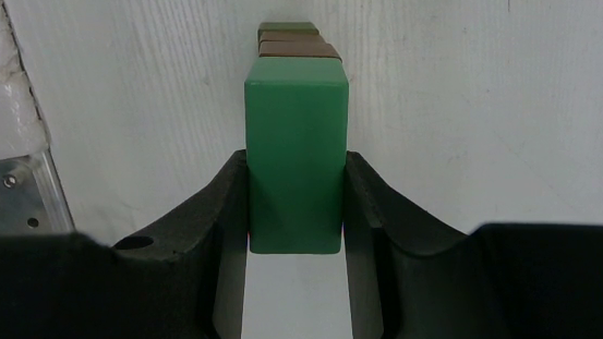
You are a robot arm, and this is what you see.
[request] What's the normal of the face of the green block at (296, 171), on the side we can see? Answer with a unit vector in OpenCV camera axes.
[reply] [0.03, 0.45, -0.89]
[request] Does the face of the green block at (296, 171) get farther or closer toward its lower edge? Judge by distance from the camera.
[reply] farther
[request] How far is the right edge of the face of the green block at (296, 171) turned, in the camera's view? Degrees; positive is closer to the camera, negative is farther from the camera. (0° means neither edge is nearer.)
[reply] -1
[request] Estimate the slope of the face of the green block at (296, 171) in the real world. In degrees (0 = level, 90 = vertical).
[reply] 2 degrees
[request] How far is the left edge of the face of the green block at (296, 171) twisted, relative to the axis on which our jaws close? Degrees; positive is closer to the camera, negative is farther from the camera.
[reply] 2
